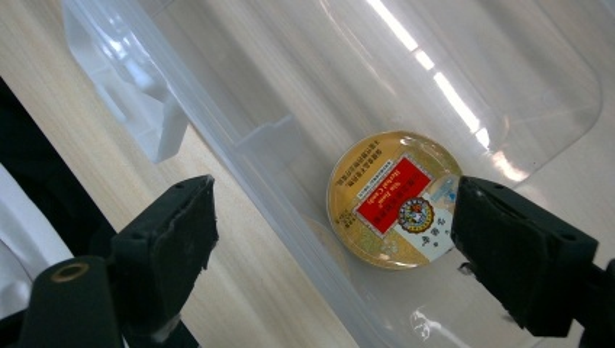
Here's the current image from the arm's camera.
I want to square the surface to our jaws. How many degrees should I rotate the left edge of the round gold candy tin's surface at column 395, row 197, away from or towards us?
turn it 2 deg towards us
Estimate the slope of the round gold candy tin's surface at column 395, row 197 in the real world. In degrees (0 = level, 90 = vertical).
0 deg
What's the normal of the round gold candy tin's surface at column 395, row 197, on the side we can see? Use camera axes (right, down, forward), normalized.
x=-0.03, y=-0.03, z=-1.00
